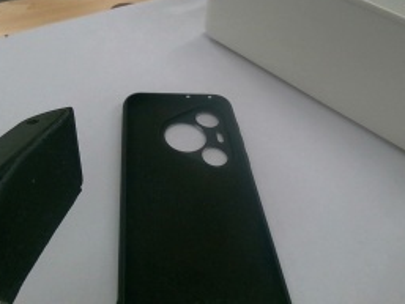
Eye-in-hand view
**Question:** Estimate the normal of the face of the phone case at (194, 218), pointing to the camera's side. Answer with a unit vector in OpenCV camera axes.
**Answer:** [0.15, -0.69, -0.71]

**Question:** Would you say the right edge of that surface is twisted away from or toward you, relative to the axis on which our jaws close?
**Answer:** Away

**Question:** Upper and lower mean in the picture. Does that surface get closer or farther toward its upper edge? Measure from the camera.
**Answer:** Farther

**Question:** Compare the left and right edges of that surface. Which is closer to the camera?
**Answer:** Left

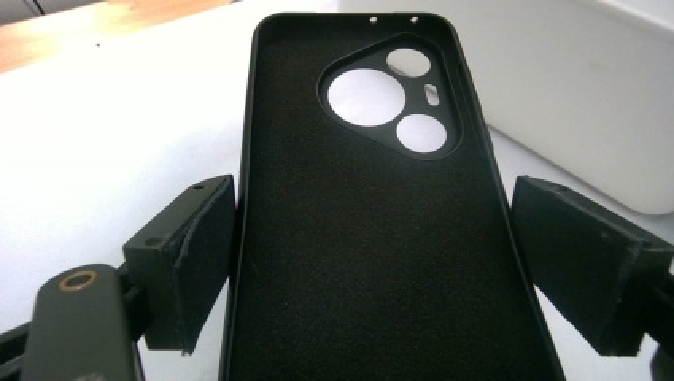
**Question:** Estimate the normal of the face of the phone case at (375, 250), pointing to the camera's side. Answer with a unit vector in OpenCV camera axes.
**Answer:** [-0.04, -0.46, -0.89]

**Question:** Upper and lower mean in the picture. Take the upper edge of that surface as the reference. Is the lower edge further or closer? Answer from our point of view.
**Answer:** Closer

